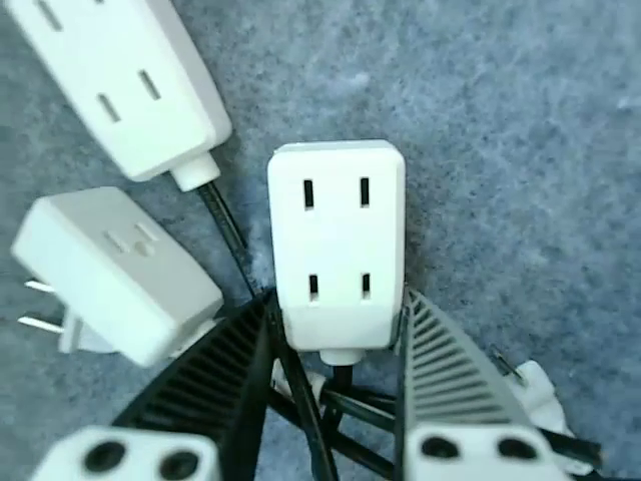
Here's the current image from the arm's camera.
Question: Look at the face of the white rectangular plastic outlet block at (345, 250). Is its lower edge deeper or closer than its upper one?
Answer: deeper

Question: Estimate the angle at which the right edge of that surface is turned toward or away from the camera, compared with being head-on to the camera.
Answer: toward by 1 degree

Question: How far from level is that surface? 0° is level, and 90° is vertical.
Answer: 4 degrees

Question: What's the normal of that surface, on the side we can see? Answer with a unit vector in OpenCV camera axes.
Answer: (-0.06, 0.35, -0.93)

